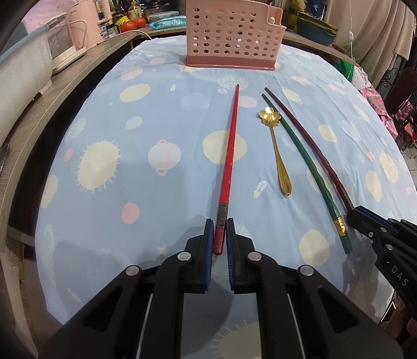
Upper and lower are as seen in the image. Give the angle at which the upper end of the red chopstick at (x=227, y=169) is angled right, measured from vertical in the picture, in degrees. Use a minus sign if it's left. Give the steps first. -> Ends: upper (x=237, y=84); lower (x=216, y=255)
Result: 7
